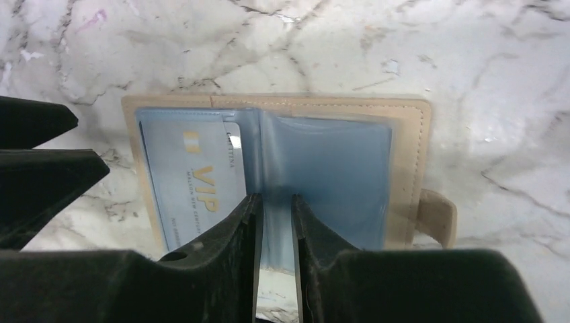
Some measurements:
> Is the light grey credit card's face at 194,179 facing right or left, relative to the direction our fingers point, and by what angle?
20 degrees left
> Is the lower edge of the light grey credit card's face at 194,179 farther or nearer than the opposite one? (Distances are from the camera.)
farther
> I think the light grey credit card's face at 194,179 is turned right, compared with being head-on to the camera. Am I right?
no
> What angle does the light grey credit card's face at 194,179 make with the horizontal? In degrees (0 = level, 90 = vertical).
2 degrees
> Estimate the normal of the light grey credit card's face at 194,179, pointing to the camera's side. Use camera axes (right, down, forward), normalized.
(-0.31, 0.32, -0.89)
